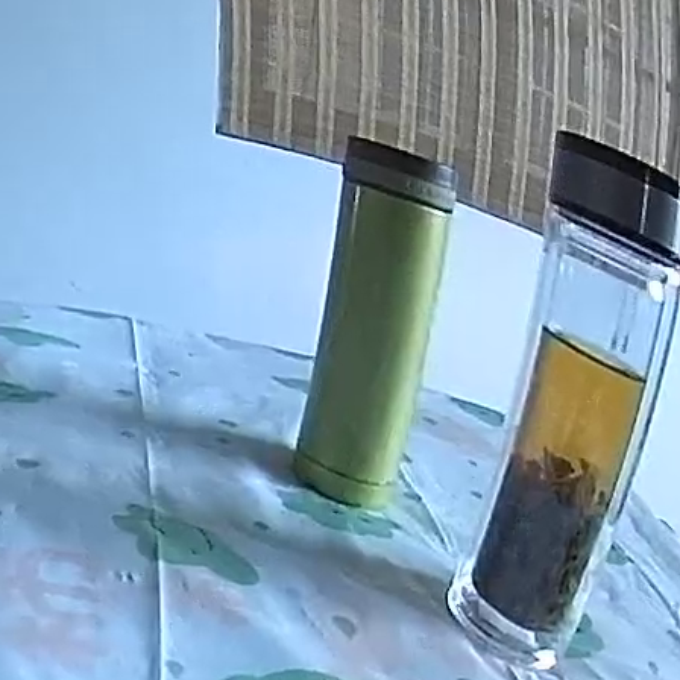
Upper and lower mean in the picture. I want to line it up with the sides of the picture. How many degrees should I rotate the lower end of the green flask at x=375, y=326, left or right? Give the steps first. Ends: lower x=347, y=506; upper x=387, y=145
Result: turn it right by 6°
